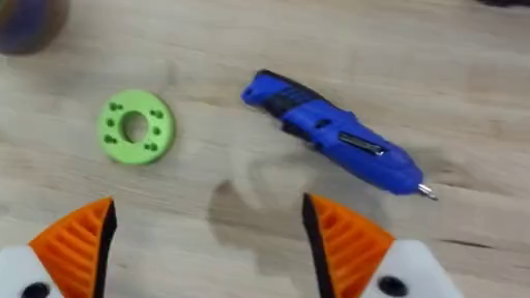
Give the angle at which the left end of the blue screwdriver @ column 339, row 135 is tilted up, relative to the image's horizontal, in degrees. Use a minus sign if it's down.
33

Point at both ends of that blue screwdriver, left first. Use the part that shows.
column 252, row 78 and column 436, row 199

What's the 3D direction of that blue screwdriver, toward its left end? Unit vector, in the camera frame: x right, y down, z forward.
x=-0.82, y=-0.57, z=0.07

